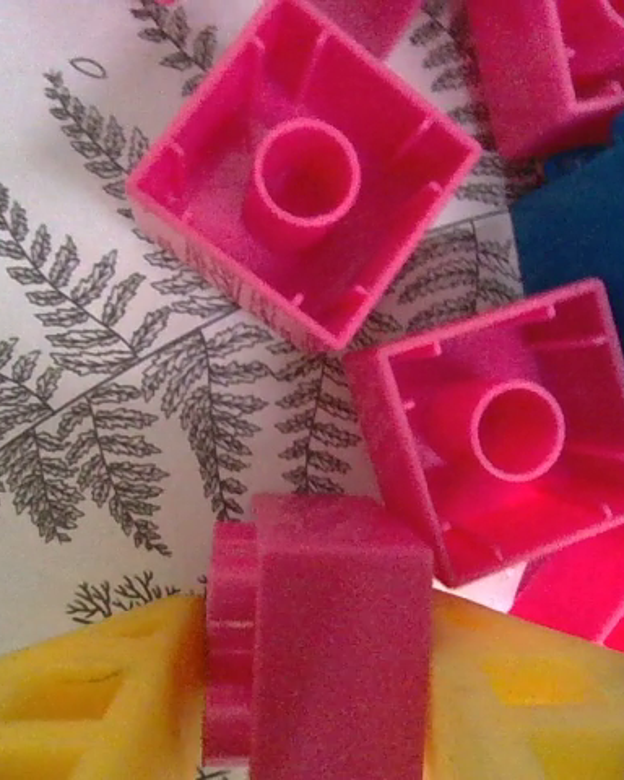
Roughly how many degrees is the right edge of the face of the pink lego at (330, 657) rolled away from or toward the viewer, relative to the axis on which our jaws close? 5° away
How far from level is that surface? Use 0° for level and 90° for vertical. 4°
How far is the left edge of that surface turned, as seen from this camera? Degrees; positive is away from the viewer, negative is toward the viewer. -8
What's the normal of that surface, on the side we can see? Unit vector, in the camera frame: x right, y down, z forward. (0.11, 0.02, -0.99)
